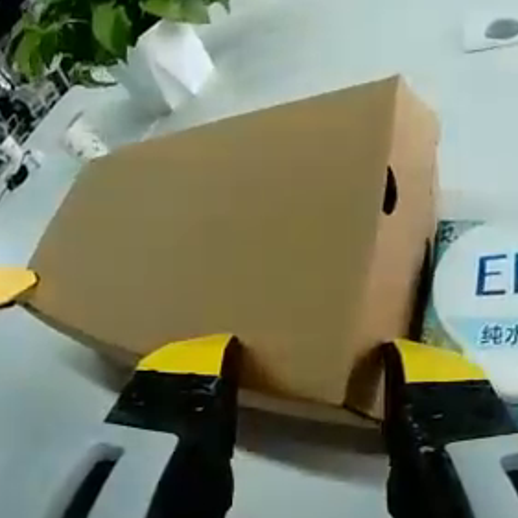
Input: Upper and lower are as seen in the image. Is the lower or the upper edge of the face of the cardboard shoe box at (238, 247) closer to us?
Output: lower
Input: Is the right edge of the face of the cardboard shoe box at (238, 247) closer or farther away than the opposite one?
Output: closer
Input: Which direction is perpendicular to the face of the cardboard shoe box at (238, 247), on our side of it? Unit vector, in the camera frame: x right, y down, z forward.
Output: [-0.54, -0.41, -0.73]
